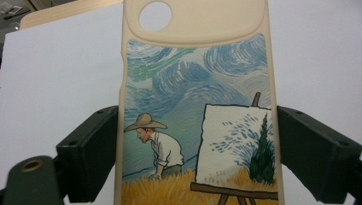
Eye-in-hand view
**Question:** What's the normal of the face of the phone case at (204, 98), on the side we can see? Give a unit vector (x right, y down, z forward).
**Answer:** x=0.00, y=-0.15, z=-0.99

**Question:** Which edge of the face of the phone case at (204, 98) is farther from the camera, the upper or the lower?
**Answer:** Upper.

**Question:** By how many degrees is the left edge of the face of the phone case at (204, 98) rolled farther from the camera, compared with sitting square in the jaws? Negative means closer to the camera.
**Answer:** 0

